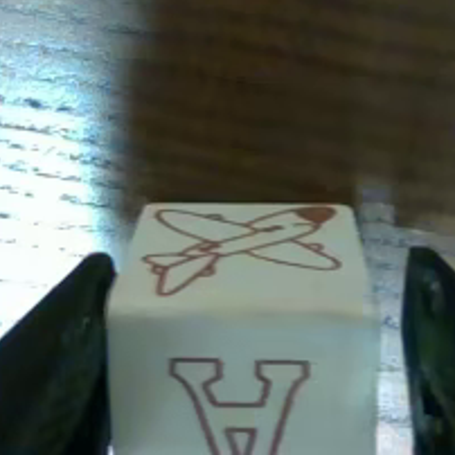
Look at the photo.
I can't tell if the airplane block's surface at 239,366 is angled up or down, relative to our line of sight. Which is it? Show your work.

Normal (right, down, forward): x=-0.04, y=0.34, z=-0.94
Result: Down.

